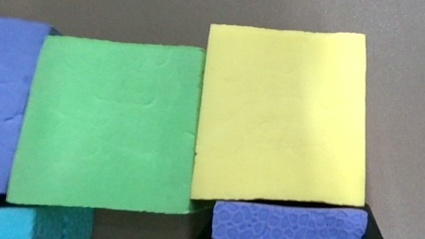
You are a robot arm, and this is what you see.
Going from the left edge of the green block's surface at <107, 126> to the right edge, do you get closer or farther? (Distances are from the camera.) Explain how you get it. Normal (right, down, forward): (-0.18, -0.15, -0.97)
Result: Closer.
